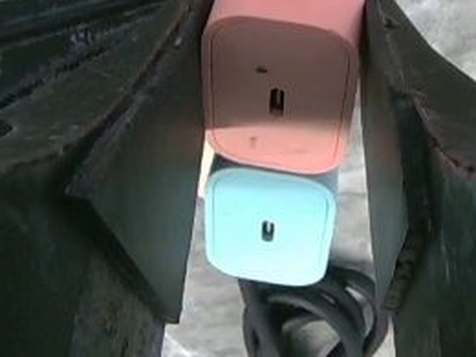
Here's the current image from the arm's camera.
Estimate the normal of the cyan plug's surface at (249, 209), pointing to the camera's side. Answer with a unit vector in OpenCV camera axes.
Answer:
[-0.18, 0.77, -0.61]
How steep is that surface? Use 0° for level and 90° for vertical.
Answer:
3°
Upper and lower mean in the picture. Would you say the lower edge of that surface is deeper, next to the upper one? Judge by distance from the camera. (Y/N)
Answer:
Y
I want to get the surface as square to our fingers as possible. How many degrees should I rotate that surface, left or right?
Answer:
Turn it 6° right
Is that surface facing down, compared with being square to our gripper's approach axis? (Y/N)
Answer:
N
